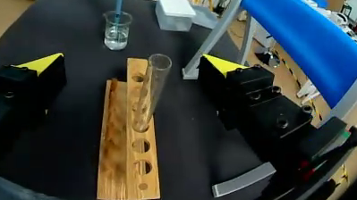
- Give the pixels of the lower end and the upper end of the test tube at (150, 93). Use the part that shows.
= (136, 131) and (163, 55)
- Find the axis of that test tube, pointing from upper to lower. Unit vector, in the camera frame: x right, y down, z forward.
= [-0.28, 0.56, 0.78]
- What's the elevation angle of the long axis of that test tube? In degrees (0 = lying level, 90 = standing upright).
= 89 degrees
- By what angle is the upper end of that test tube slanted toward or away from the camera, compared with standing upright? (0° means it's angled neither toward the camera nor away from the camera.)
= 0 degrees
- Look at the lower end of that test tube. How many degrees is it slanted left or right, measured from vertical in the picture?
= left by 19 degrees
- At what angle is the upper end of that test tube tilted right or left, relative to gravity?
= left by 1 degree
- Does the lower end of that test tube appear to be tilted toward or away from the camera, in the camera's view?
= away from the camera
